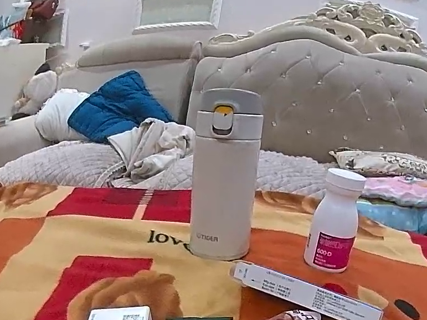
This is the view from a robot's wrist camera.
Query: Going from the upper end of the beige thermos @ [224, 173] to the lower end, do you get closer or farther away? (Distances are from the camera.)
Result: farther away
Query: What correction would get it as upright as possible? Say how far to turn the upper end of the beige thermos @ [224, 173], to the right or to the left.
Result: turn it 1° to the right
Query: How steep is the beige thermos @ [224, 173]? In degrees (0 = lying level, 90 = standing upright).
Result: 89°
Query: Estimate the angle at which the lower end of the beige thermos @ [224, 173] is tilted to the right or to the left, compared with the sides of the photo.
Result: 4° to the left
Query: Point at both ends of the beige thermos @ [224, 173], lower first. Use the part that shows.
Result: [219, 260] and [232, 88]
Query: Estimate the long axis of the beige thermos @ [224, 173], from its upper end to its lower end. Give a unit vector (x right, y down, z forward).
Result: [-0.04, 0.97, 0.23]
